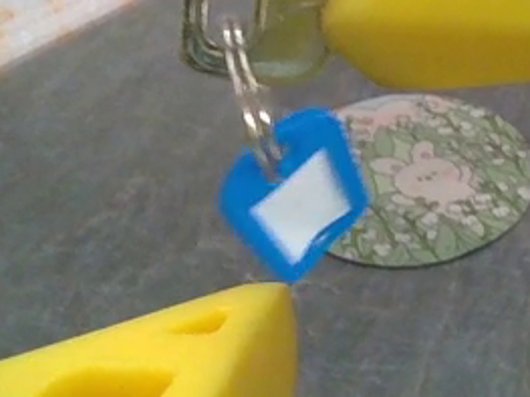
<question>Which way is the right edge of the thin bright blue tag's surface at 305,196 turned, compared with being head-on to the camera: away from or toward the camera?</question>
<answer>away</answer>
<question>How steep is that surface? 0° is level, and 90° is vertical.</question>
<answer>76 degrees</answer>
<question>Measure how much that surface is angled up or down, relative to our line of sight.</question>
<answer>23 degrees down</answer>
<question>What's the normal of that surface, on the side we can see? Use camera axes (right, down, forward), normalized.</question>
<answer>(0.33, 0.37, -0.87)</answer>
